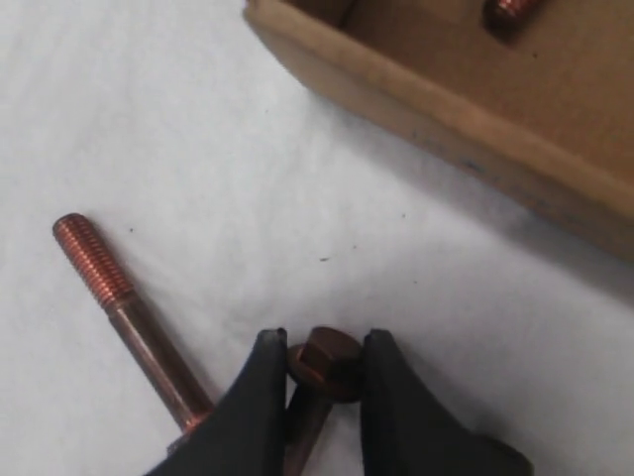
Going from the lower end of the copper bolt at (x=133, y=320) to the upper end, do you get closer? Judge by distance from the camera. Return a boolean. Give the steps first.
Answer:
Ends: upper (x=63, y=216); lower (x=201, y=423)
Axis, lower to upper (right, down, forward): x=-0.59, y=-0.80, z=0.09
Result: False
